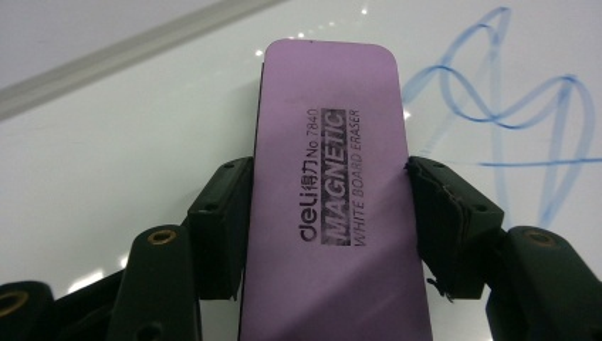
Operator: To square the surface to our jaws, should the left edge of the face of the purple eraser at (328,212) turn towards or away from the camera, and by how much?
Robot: Turn it away from the camera by 3 degrees
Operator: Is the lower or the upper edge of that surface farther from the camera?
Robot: The upper edge
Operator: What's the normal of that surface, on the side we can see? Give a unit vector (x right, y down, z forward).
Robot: [0.05, -0.37, -0.93]
